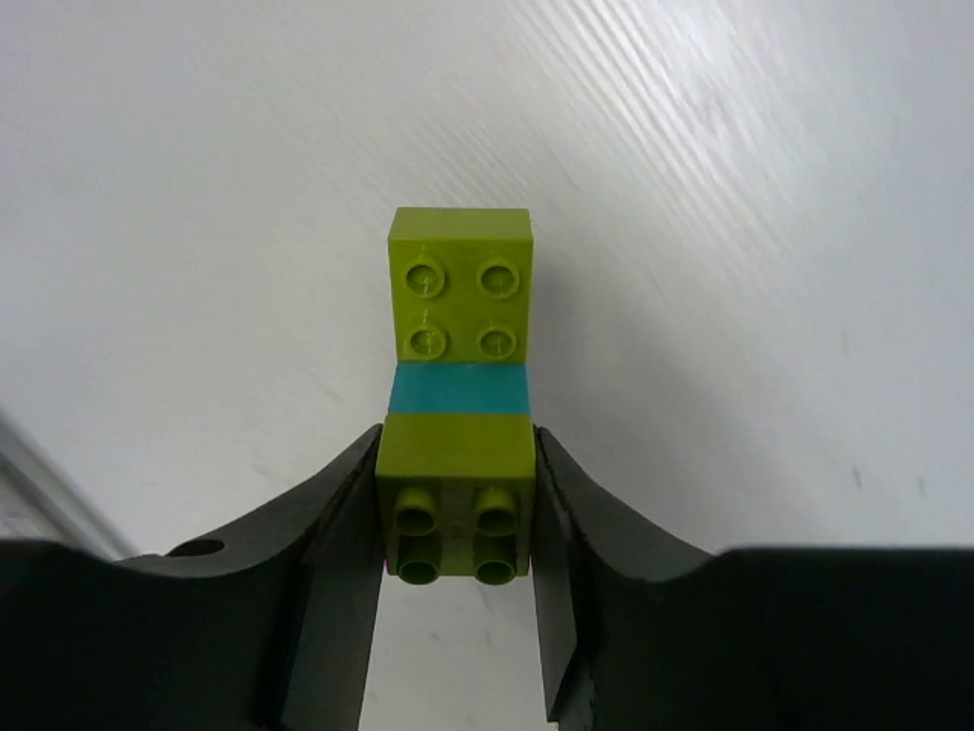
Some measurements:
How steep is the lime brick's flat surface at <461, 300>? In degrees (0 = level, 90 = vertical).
15 deg

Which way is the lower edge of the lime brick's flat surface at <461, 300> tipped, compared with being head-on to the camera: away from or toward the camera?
away

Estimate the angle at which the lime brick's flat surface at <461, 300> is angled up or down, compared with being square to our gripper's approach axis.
20 deg up

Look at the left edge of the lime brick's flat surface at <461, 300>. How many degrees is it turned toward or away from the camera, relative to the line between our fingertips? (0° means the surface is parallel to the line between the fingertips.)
1 deg away

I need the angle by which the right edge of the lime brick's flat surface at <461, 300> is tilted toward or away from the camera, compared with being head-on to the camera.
4 deg toward

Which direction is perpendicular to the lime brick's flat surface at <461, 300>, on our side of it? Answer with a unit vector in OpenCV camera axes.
[-0.02, 0.49, -0.87]

